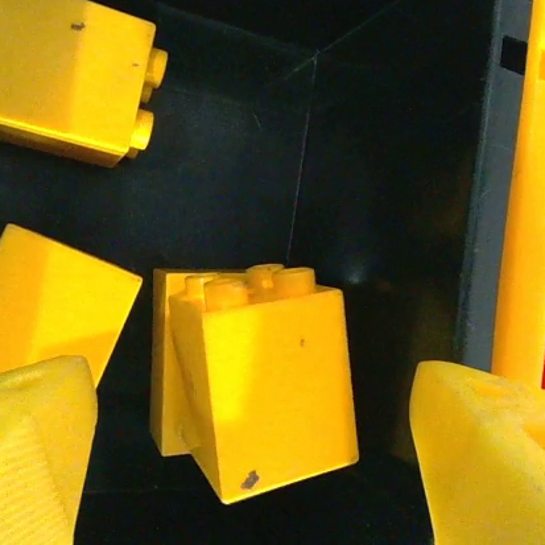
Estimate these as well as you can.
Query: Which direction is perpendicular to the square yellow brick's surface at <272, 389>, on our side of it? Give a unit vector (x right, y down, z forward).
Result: (0.36, 0.05, -0.93)
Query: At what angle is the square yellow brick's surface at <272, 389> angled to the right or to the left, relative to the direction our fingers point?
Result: to the right by 23 degrees
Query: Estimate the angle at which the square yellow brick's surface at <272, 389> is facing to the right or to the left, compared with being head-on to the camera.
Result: to the right by 22 degrees
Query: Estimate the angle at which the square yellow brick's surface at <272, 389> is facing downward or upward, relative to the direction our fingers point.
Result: upward by 32 degrees
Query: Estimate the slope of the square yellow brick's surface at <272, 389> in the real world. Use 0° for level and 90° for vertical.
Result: 3 degrees
